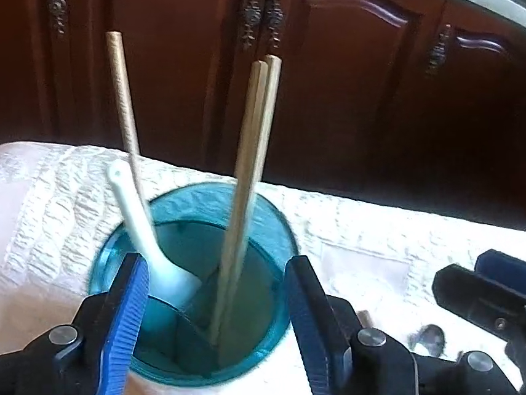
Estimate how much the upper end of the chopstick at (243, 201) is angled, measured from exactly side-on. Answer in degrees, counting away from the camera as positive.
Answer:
-18
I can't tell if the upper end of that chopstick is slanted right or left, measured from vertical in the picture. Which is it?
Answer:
Right
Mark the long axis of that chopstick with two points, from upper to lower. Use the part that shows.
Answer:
(269, 54) and (214, 346)
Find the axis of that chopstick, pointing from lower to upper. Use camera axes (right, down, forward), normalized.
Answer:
[0.19, -0.95, -0.25]
